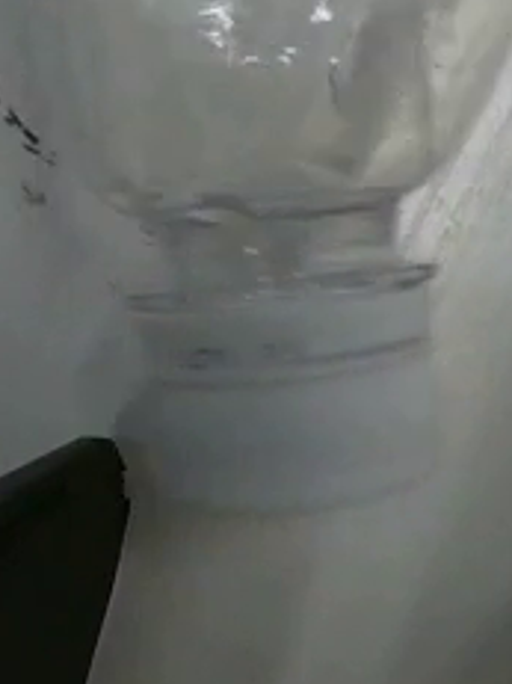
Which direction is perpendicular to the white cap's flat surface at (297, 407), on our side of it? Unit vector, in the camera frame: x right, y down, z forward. (0.01, 0.14, -0.99)
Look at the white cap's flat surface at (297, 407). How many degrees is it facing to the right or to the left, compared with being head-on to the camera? 3 degrees right.
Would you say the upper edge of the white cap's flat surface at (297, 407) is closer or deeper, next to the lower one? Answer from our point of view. Closer.
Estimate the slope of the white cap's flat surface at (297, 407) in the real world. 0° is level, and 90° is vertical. 2 degrees.
